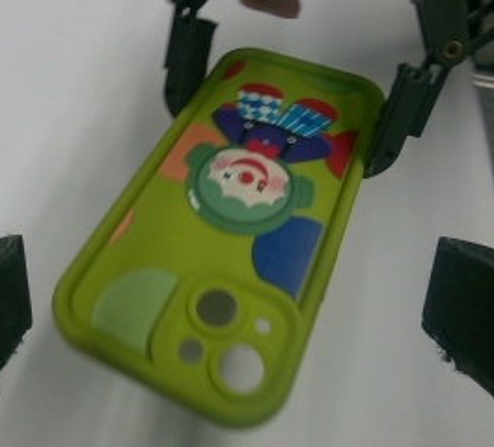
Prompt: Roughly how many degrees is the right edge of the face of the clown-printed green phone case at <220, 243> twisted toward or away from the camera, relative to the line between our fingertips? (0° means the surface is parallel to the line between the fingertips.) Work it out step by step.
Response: Normal (right, down, forward): (0.10, -0.51, -0.86)
Line between the fingertips: (0.99, 0.00, 0.14)
Result: 1 degree toward

